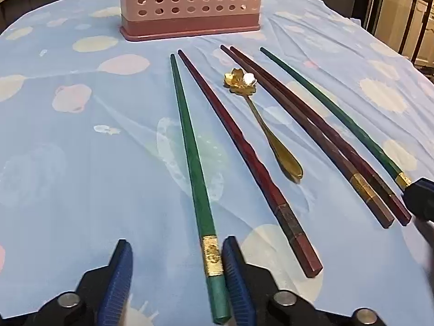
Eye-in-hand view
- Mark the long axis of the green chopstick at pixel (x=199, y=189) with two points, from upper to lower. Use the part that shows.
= (x=171, y=54) and (x=222, y=323)
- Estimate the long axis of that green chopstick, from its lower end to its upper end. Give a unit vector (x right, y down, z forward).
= (-0.19, -0.70, 0.69)
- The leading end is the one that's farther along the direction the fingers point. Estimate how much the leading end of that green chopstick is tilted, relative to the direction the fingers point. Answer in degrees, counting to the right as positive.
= -6
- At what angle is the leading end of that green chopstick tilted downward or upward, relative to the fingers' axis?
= 31 degrees upward
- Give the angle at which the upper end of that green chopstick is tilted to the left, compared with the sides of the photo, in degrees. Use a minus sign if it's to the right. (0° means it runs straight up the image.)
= 11
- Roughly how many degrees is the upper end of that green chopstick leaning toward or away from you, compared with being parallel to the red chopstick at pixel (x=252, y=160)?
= 4 degrees away from me
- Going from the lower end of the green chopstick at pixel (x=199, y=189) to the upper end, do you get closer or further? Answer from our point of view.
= further
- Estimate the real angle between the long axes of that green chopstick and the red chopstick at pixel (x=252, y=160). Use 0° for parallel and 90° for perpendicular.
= 10 degrees
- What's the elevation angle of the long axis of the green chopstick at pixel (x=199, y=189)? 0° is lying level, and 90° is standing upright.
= 1 degree
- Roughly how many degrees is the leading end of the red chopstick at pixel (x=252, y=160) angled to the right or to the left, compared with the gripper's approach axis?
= 17 degrees to the left
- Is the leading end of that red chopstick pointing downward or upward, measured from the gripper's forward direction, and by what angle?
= 32 degrees upward
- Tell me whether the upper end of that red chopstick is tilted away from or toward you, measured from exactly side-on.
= away from me
